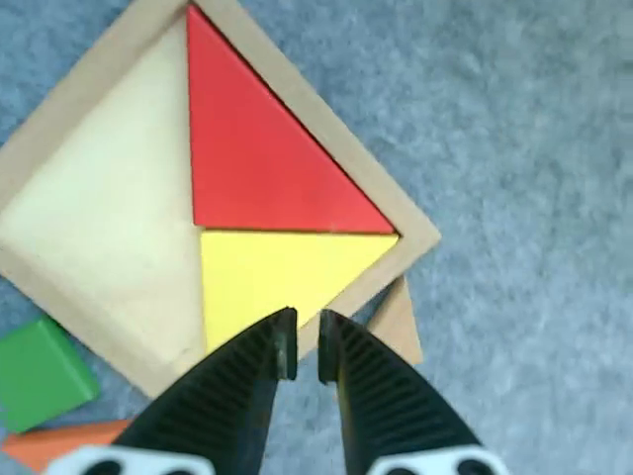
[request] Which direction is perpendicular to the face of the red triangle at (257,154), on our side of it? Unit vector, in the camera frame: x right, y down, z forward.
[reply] [0.01, 0.23, -0.97]
